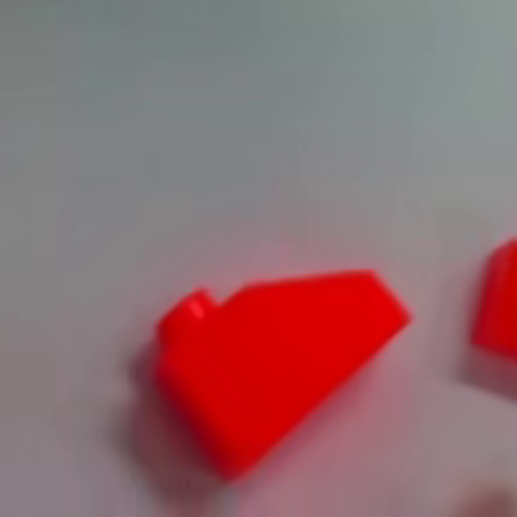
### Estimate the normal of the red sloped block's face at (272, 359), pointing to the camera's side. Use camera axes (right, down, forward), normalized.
(0.14, -0.25, -0.96)

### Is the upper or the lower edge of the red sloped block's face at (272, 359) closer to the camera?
lower

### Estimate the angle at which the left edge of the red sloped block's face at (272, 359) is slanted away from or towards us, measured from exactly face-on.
9° towards

